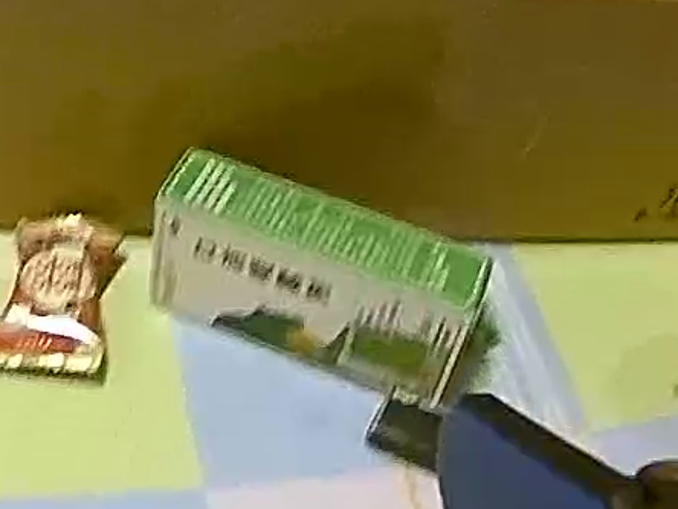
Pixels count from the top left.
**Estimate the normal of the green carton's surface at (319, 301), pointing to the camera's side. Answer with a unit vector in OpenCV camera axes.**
[-0.31, 0.63, -0.71]

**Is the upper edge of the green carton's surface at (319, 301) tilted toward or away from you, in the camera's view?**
Toward.

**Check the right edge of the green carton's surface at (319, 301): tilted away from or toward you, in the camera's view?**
Toward.

